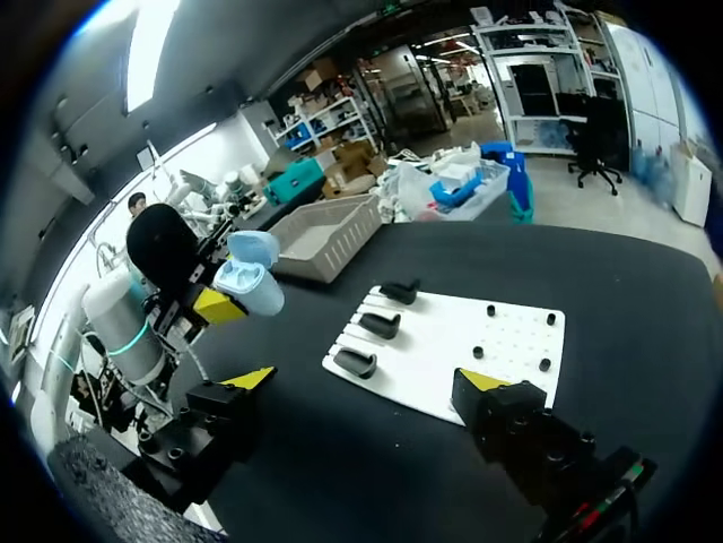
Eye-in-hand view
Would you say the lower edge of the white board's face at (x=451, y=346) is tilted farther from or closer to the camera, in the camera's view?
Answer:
Closer
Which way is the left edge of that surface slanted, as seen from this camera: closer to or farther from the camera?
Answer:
Farther
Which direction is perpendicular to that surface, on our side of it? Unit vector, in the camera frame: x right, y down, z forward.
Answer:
x=-0.42, y=-0.72, z=-0.56
